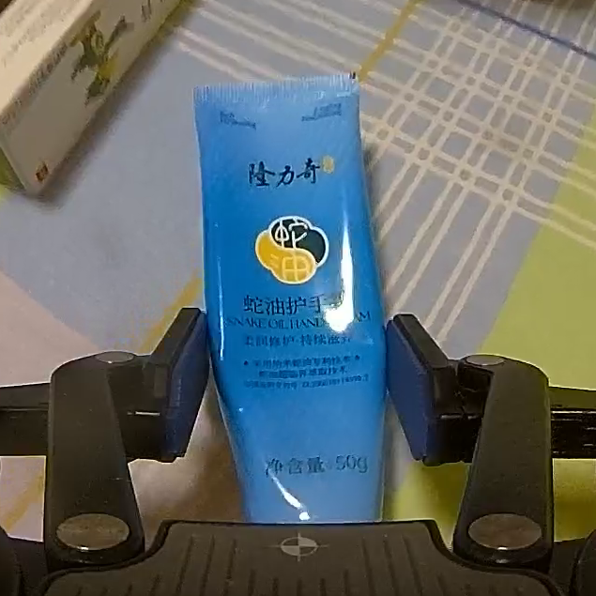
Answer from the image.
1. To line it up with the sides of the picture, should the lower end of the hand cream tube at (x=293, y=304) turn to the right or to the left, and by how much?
Turn it left by 4 degrees
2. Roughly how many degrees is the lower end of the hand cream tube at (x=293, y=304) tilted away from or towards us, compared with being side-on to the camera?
Towards by 15 degrees
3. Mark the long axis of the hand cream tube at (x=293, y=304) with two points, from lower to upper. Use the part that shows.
(x=309, y=526) and (x=279, y=80)
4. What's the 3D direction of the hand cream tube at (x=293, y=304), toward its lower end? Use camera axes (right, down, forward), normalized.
x=0.07, y=0.97, z=-0.25
